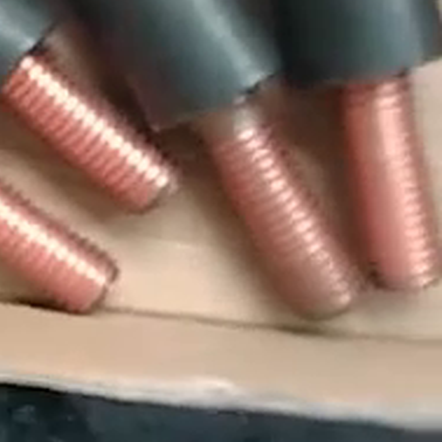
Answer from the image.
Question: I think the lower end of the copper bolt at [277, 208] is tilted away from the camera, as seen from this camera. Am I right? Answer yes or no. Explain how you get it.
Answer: Ends: lower [333, 315]; upper [224, 106]
Axis, upper to lower (right, down, forward): [0.41, 0.87, 0.29]
Result: Yes.

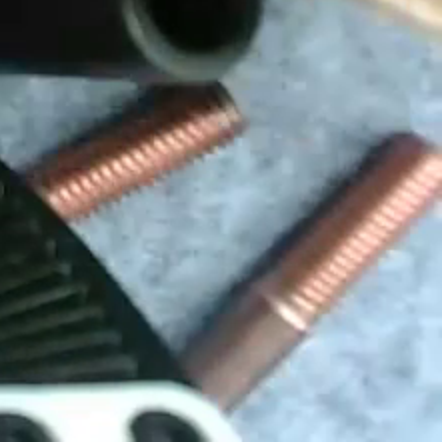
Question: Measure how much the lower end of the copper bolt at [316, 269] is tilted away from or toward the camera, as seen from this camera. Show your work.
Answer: Ends: lower [203, 389]; upper [433, 146]
Axis, upper to lower (right, down, forward): [-0.65, 0.74, 0.14]
Result: Away by 7 degrees.

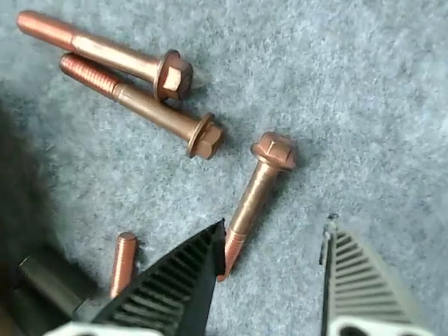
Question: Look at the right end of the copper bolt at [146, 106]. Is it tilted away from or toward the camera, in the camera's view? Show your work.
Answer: Ends: right [218, 146]; left [60, 58]
Axis, left to right (right, down, forward): [0.86, 0.48, -0.15]
Result: Toward.

